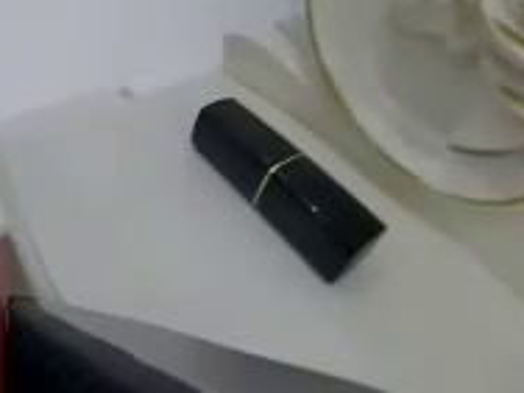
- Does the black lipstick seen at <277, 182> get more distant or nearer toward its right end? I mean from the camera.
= Nearer
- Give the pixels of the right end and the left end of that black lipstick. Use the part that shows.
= <360, 257> and <197, 115>
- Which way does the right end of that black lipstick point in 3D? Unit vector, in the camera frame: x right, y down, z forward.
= x=0.70, y=0.65, z=-0.30
